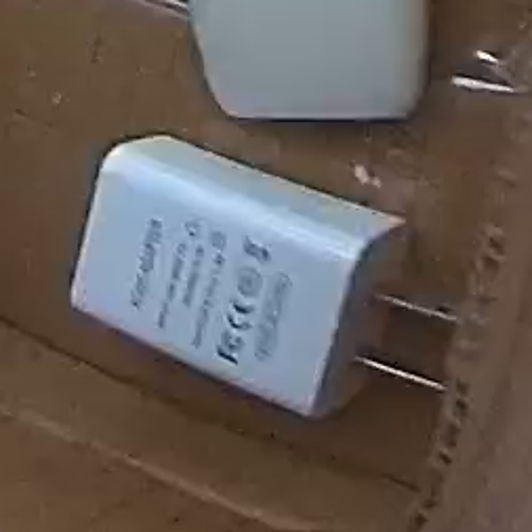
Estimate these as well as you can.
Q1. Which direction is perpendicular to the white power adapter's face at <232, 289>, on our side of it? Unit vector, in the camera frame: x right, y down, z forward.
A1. (-0.46, 0.21, -0.86)

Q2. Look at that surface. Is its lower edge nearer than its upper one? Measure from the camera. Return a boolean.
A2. False

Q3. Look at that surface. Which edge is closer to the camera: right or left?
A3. The right edge.

